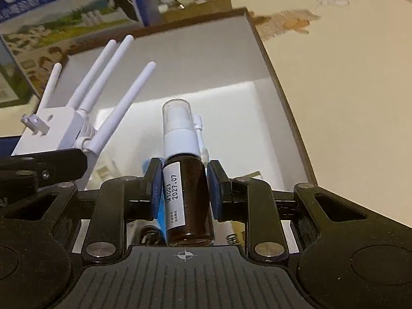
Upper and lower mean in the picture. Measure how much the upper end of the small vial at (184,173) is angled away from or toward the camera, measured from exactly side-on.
Away by 43°
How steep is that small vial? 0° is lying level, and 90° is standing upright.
8°
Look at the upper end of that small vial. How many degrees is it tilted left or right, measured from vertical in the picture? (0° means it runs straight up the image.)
Left by 6°
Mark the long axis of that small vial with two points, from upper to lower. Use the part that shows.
(176,99) and (193,247)
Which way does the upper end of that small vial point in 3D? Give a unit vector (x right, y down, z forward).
(-0.14, -0.72, 0.68)
